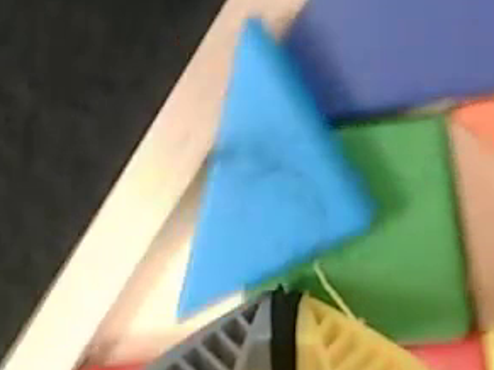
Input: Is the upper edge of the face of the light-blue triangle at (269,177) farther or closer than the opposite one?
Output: Closer.
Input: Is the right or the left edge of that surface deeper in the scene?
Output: Left.
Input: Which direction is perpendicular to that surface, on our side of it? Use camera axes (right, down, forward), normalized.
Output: [-0.30, 0.15, -0.94]
